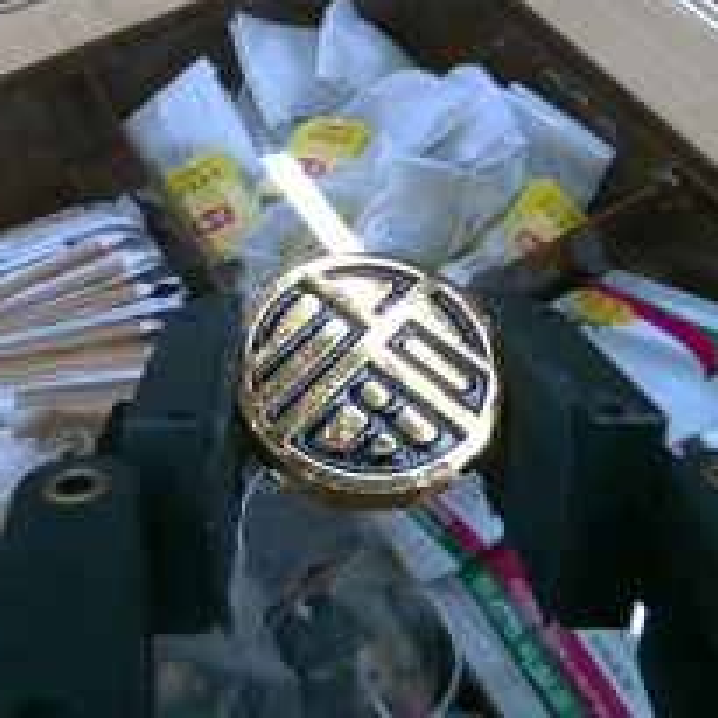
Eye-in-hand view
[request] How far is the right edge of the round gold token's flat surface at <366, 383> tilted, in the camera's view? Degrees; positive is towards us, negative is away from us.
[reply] -2
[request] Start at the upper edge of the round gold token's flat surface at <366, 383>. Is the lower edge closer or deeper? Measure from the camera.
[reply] closer
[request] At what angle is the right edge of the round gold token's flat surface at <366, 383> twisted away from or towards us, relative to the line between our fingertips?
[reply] towards by 3°
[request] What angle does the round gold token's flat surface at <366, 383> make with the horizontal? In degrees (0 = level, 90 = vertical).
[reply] 2°
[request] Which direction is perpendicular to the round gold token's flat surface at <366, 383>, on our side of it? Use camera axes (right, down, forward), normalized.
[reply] [0.02, -0.48, -0.88]
